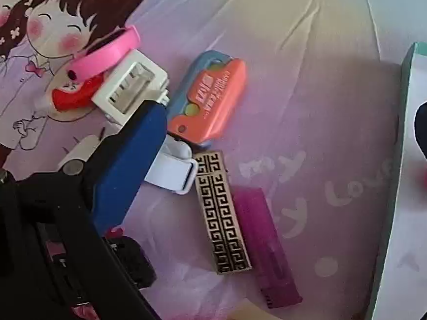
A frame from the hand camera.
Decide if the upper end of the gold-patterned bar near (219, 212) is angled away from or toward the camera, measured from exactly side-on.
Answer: away
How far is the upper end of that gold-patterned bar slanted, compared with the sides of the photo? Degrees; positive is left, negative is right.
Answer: 13
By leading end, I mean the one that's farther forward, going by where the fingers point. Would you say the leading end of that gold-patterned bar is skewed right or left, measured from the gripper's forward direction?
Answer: left
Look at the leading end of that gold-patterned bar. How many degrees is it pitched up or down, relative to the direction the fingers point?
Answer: 32 deg up
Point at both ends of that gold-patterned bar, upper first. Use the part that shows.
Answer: (206, 150) and (234, 273)
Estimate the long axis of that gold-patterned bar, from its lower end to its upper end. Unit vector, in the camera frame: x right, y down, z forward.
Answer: (-0.15, -0.94, 0.31)
